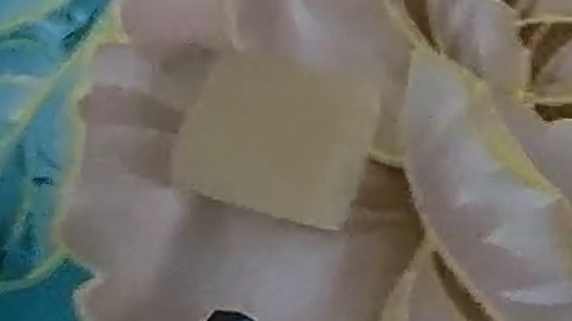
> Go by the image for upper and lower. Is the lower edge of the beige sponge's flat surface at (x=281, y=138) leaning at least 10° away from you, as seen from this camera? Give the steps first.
Normal (right, down, forward): [0.01, -0.37, -0.93]
Result: no
